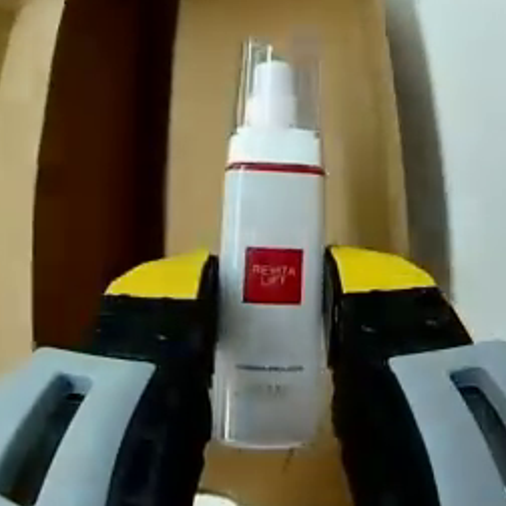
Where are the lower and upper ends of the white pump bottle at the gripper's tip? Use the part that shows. (x=261, y=447) and (x=280, y=42)
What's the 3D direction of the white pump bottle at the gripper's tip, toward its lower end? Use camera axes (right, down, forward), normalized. (-0.06, 0.99, -0.10)
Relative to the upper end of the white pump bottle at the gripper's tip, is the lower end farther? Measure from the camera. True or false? false
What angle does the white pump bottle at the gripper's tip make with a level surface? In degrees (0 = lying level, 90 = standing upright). 8°
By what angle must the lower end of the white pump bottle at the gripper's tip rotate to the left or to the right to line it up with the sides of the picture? turn it 3° right
